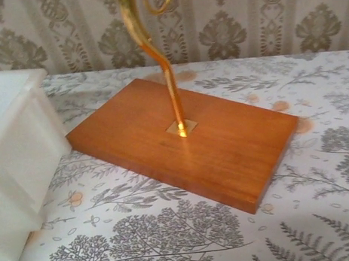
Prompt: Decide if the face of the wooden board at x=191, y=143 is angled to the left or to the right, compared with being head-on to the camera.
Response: left

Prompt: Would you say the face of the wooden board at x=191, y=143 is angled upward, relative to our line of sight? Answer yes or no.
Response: yes

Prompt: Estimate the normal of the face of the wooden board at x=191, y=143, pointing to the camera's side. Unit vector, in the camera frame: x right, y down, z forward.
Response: x=-0.19, y=-0.74, z=-0.64

